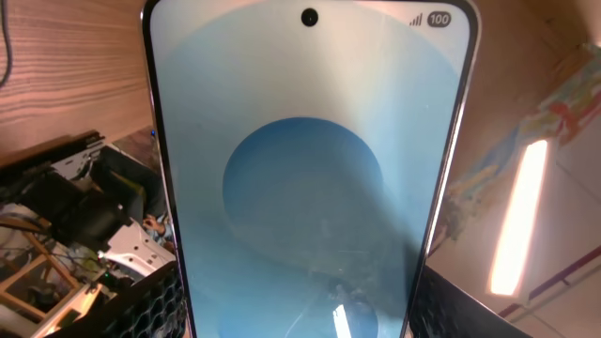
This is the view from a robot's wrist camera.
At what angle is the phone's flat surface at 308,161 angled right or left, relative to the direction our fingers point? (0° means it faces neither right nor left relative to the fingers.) left by 1°
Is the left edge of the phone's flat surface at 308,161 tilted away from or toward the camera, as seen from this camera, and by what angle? 0°
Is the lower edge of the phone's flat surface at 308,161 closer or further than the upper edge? further
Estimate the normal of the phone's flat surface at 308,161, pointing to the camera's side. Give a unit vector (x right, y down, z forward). [-0.02, 0.38, -0.92]
